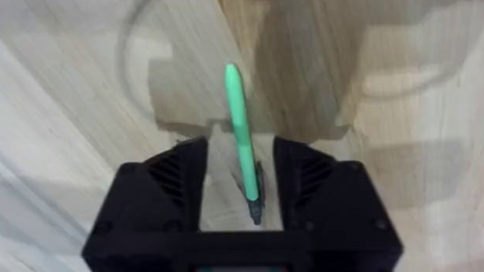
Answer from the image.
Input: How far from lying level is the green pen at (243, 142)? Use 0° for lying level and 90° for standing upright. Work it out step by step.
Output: Ends: upper (230, 63); lower (257, 224)
Axis, lower to upper (right, down, forward): [-0.14, -0.82, -0.55]
Up: [-0.06, 0.58, -0.81]
Result: 1 deg.
